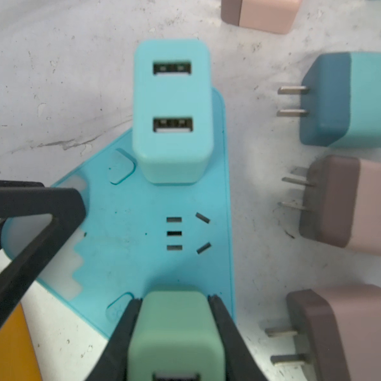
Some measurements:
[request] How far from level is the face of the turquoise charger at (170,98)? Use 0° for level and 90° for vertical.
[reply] 9°.
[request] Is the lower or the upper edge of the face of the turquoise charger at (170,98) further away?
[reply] Upper.
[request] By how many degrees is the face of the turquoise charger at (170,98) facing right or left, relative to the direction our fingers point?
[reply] 4° left.
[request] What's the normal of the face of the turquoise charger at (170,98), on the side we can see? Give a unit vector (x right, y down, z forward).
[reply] [0.04, -0.11, -0.99]
